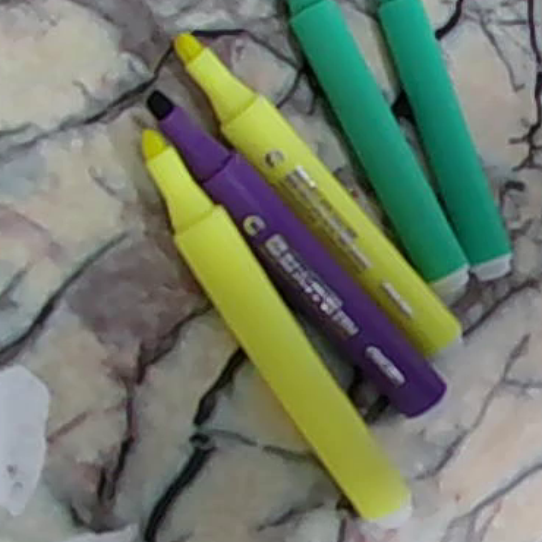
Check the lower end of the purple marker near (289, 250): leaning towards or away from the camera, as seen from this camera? Away from the camera.
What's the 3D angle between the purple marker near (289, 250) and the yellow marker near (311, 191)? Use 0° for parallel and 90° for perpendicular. 2°.
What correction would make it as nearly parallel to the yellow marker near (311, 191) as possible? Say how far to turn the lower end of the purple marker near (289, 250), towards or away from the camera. Turn it towards the camera by 1°.
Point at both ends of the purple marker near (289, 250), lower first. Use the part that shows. (432, 407) and (153, 92)
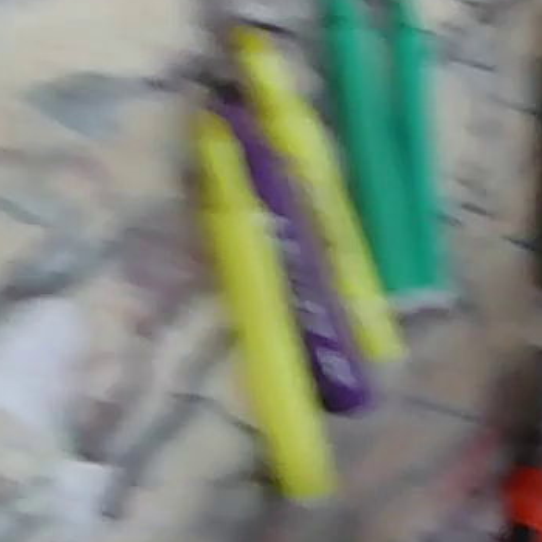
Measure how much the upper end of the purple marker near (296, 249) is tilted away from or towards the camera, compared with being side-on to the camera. Towards the camera by 26°.
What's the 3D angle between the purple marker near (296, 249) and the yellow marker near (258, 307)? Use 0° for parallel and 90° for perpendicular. 8°.
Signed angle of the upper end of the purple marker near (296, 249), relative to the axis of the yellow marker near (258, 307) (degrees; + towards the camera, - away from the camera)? 6
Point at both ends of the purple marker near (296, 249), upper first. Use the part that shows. (236, 86) and (358, 412)
